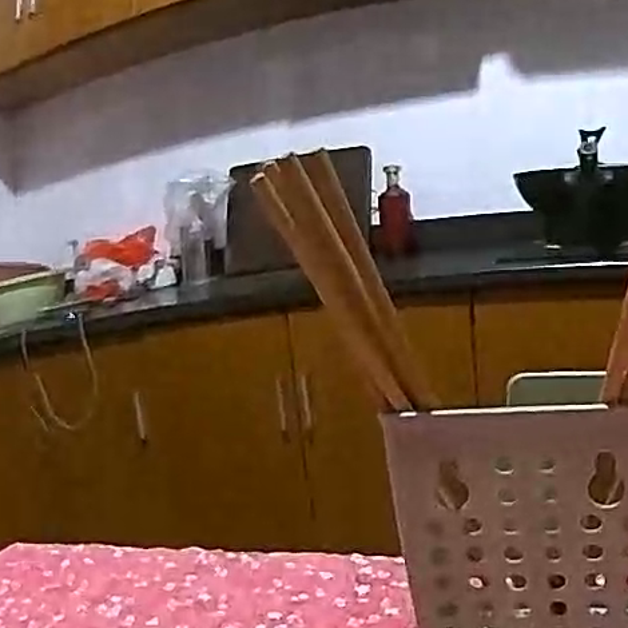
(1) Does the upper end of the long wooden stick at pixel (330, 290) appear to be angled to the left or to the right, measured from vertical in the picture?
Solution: to the left
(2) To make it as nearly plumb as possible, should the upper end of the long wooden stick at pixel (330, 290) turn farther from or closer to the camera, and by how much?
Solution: turn it farther from the camera by 12°
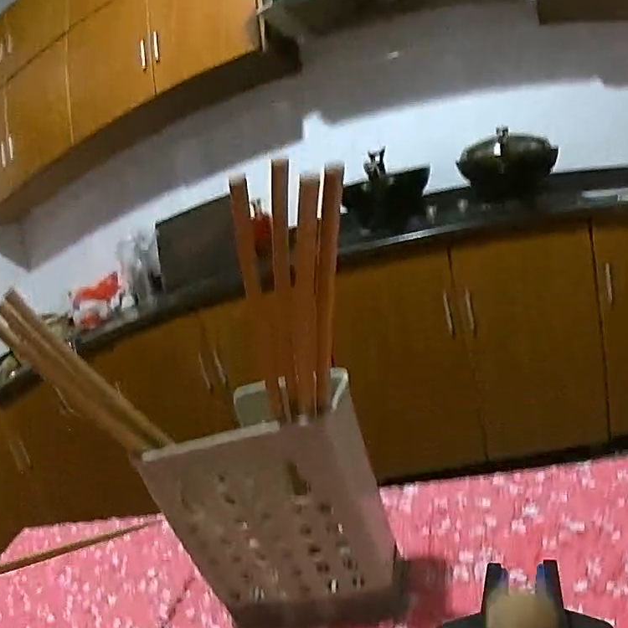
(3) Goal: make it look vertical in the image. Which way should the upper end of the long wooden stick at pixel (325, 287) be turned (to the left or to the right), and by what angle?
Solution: turn it to the left by 3°
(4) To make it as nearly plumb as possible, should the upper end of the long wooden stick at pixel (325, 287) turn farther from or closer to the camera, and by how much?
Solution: turn it farther from the camera by 26°
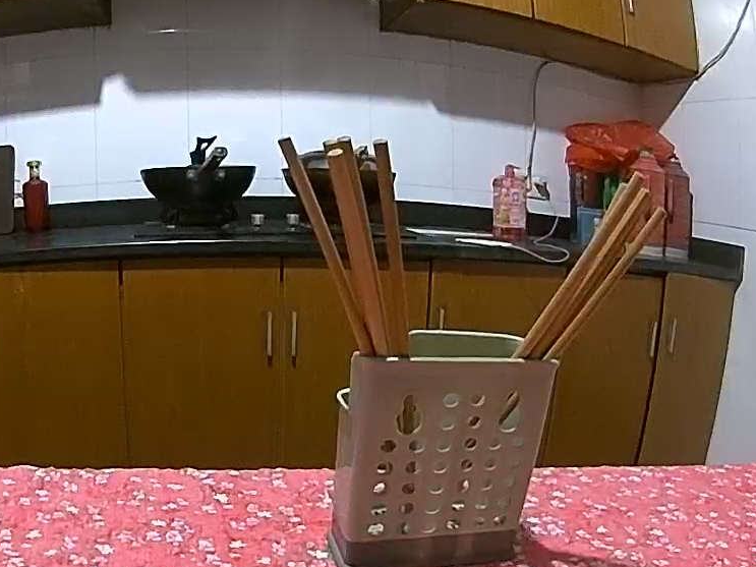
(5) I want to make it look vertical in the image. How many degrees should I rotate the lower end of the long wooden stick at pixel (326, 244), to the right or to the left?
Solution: turn it to the left by 21°
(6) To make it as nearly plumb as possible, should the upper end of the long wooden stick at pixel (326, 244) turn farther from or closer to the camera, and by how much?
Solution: turn it farther from the camera by 13°
